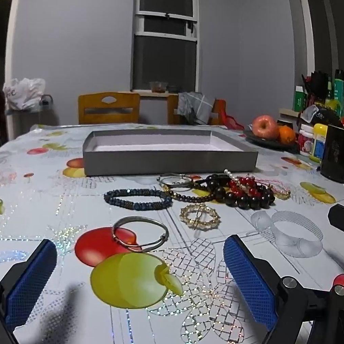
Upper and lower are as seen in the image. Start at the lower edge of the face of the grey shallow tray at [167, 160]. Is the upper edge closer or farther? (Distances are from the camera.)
closer
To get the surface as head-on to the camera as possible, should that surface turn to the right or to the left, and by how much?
turn it 16 degrees left
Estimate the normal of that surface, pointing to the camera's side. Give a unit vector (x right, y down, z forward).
[0.27, 0.40, -0.87]
